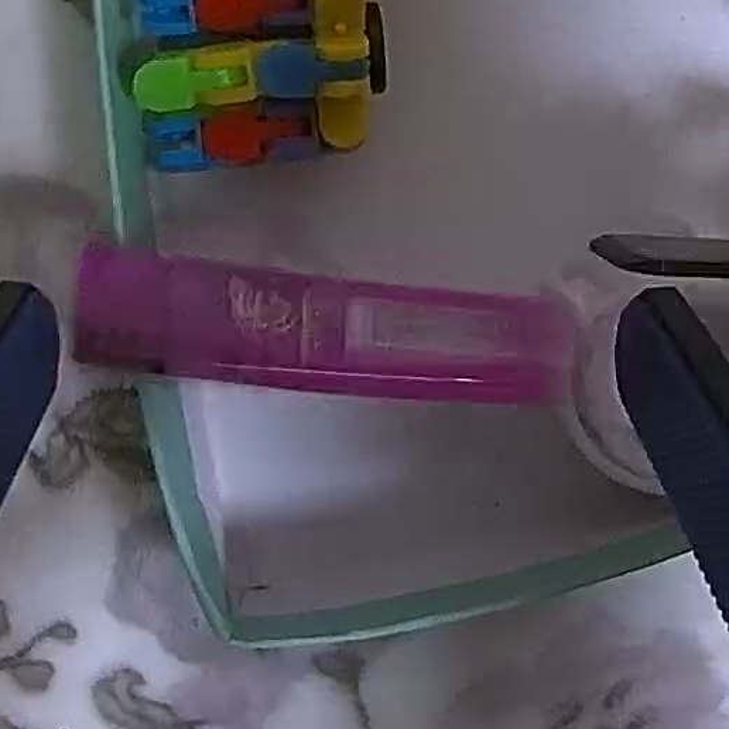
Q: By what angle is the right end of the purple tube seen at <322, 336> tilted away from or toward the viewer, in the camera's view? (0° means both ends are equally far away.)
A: Away by 17 degrees
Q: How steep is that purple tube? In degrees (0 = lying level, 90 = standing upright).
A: 13 degrees
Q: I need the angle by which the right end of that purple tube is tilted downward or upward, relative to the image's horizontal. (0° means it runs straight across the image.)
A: Down by 7 degrees
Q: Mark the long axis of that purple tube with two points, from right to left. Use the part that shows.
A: <571, 357> and <74, 299>
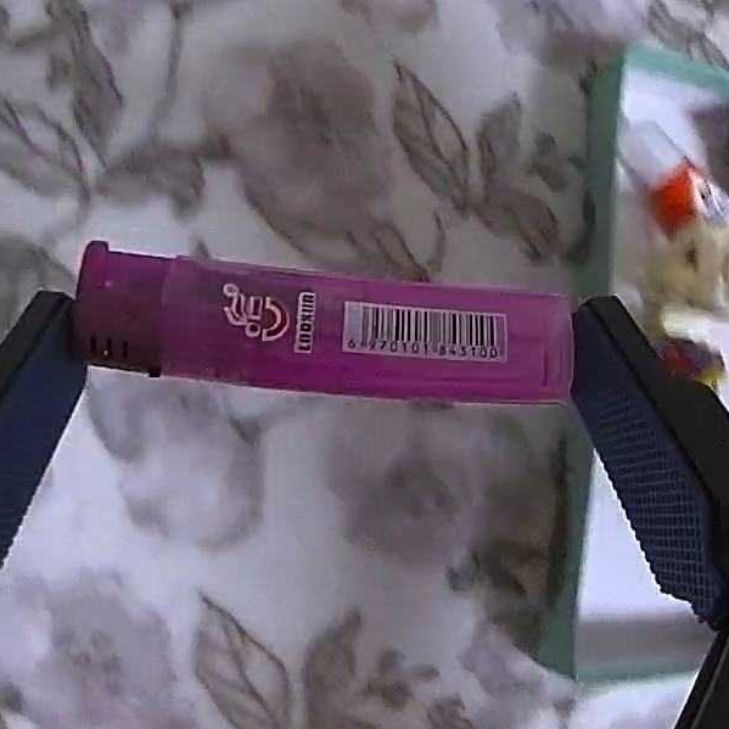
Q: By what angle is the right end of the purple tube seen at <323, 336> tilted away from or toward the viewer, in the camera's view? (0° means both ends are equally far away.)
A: Away by 3 degrees
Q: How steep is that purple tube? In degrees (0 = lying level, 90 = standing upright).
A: 7 degrees
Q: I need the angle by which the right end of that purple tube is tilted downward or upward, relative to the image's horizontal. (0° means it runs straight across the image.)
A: Down by 6 degrees
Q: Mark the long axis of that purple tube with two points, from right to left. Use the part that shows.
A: <574, 354> and <74, 300>
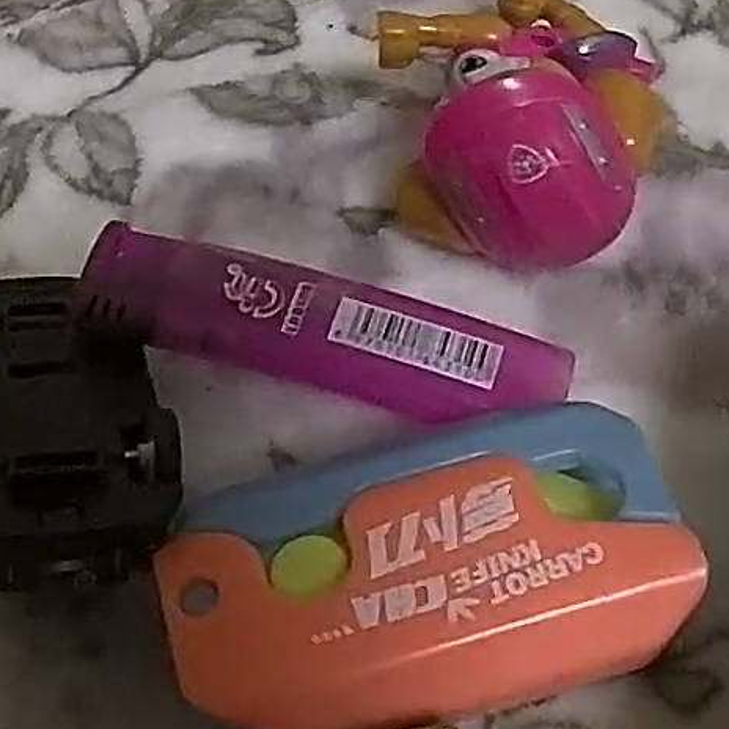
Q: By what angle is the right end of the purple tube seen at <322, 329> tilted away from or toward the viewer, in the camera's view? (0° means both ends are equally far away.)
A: Toward by 7 degrees
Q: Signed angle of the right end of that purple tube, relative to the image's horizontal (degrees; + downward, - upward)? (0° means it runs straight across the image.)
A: 16
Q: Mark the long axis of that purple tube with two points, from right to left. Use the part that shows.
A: <561, 405> and <79, 270>
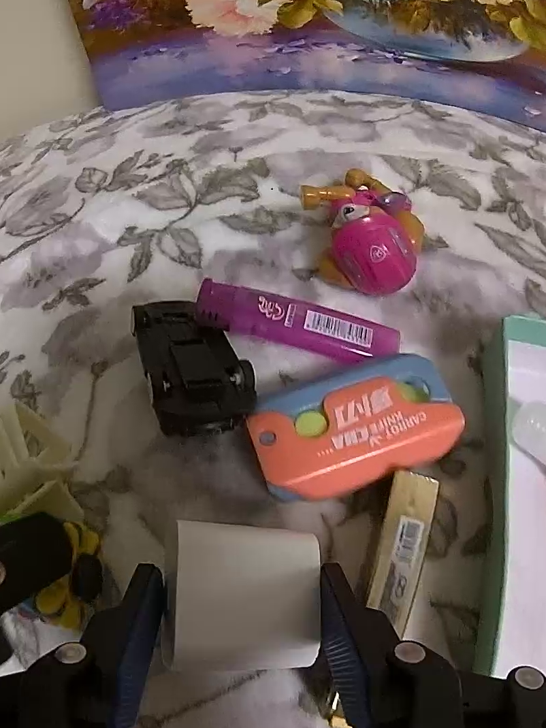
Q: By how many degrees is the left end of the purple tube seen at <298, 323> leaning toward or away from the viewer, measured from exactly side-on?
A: Toward by 2 degrees
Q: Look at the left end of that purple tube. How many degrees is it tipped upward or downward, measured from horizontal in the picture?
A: Up by 15 degrees
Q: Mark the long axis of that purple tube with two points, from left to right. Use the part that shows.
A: <196, 300> and <397, 354>
